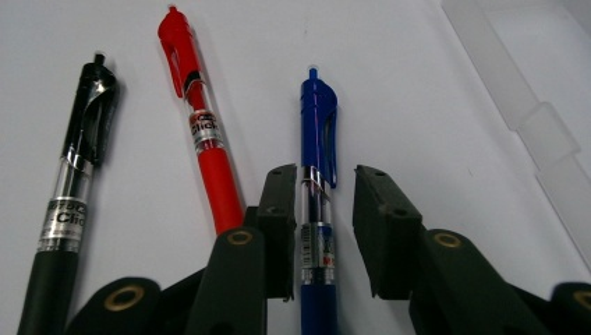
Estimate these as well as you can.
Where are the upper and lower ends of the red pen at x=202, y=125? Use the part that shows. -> x=168, y=6 and x=232, y=229
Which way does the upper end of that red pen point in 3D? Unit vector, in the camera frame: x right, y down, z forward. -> x=-0.35, y=-0.84, z=0.41
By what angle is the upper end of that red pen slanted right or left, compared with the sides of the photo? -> Left by 16°.
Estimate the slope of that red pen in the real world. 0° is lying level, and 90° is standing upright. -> 1°.
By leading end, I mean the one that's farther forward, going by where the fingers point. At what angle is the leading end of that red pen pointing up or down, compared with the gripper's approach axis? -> Up by 46°.
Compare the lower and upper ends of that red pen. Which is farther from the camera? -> The upper end.
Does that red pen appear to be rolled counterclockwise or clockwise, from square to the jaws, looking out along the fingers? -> Counterclockwise.
